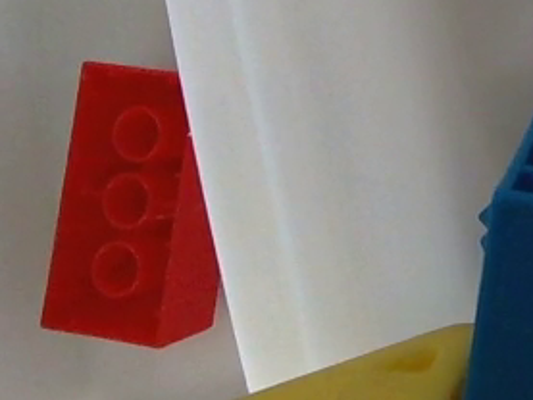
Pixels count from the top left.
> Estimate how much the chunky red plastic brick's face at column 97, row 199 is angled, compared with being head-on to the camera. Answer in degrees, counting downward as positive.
3
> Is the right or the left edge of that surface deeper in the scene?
left
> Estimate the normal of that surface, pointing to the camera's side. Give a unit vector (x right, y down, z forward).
(-0.48, 0.06, -0.87)
